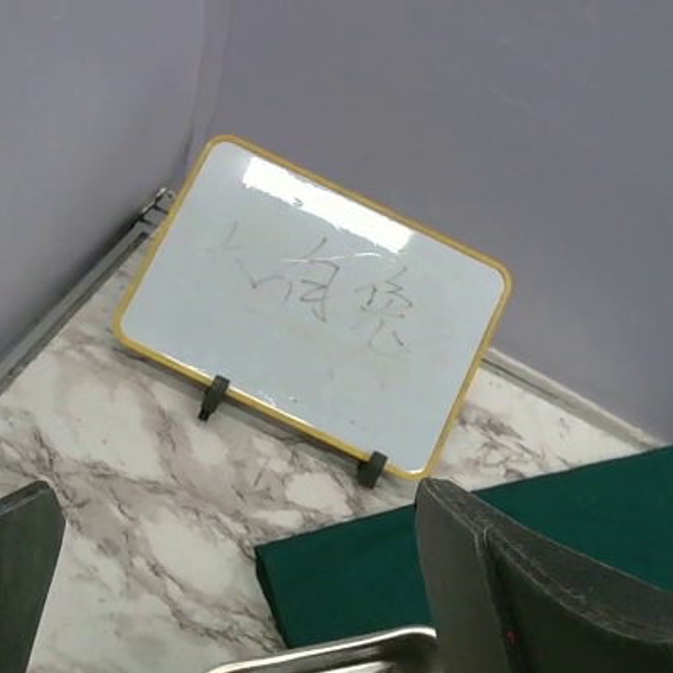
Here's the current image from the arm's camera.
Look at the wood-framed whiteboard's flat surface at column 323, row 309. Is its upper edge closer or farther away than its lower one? farther away
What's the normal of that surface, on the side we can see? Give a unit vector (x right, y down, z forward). x=0.17, y=-0.25, z=-0.95
